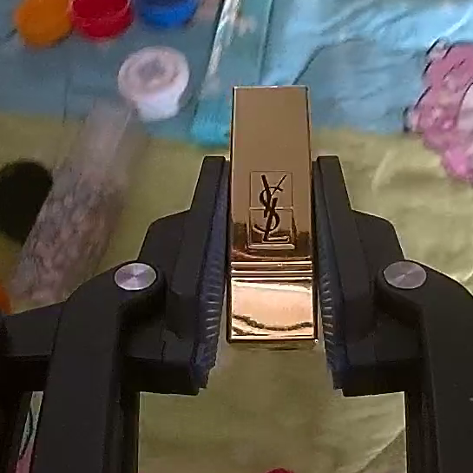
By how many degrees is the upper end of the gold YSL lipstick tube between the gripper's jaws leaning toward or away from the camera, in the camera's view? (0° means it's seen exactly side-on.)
20 degrees away

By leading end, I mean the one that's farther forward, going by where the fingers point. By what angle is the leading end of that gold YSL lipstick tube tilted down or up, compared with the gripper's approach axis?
37 degrees up

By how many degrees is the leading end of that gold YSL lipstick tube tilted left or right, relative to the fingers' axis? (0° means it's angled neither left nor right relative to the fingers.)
2 degrees left

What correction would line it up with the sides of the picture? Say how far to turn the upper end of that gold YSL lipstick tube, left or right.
turn it 2 degrees right

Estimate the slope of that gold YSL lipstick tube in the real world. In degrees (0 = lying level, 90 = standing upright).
7 degrees

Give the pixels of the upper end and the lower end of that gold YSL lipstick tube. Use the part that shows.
268,86 and 276,346

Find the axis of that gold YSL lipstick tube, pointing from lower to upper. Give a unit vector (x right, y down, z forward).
(0.00, -0.96, 0.29)

